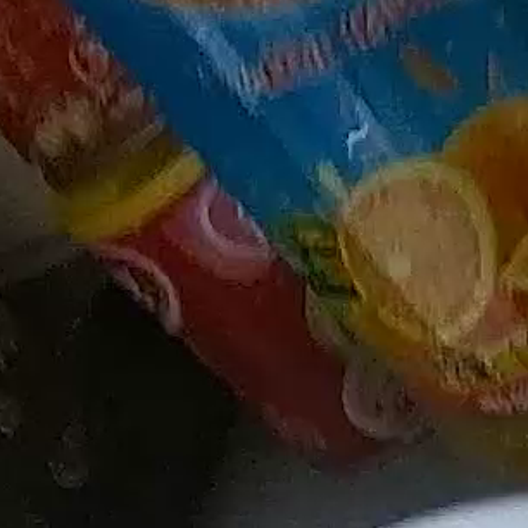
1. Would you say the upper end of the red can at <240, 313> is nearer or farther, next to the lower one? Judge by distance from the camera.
Nearer.
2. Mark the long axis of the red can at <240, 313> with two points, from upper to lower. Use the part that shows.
<99, 159> and <386, 465>
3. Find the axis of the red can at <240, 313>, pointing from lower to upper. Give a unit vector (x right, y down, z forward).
x=-0.62, y=-0.68, z=-0.40
